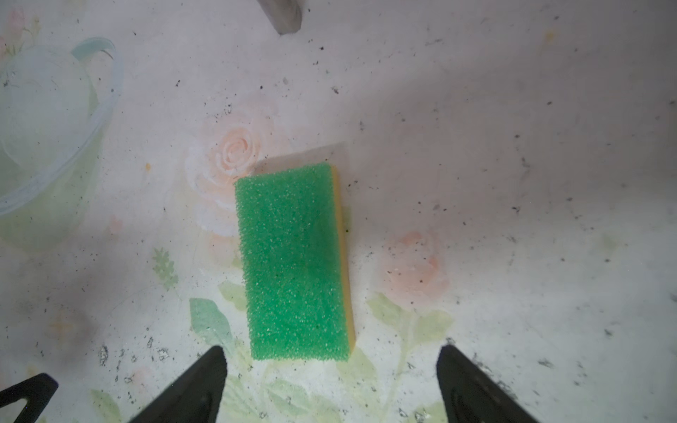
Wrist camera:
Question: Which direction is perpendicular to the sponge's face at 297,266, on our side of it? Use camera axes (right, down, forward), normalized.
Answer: [-0.22, -0.04, -0.97]

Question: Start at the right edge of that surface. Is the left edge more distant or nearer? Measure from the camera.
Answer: More distant.

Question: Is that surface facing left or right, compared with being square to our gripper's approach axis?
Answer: Left.

